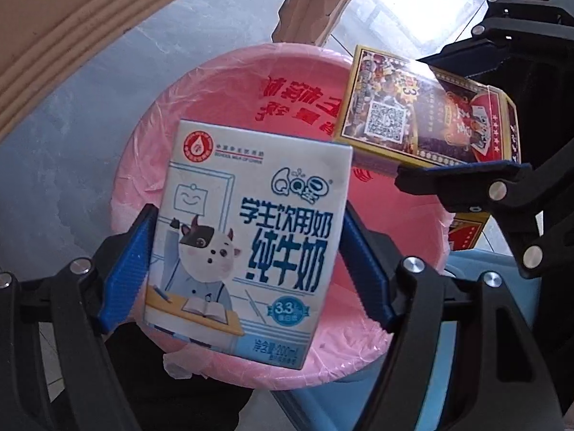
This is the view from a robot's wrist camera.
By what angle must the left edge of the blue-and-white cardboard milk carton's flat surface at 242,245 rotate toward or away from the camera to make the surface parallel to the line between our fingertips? Turn it 11 degrees toward the camera.
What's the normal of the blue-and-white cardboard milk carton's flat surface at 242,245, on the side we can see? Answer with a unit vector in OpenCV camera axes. [-0.04, 0.05, -1.00]
